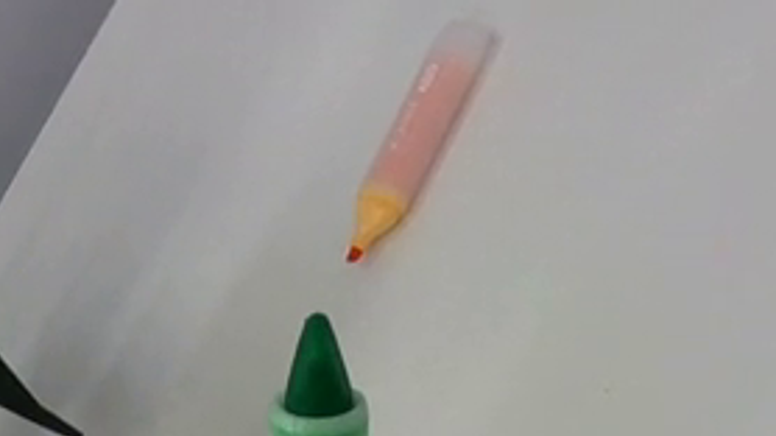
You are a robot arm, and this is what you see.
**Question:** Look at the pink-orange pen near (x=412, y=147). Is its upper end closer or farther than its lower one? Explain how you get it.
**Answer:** Ends: upper (x=477, y=20); lower (x=353, y=264)
Axis, lower to upper (right, down, forward): x=0.44, y=-0.82, z=0.36
Result: farther

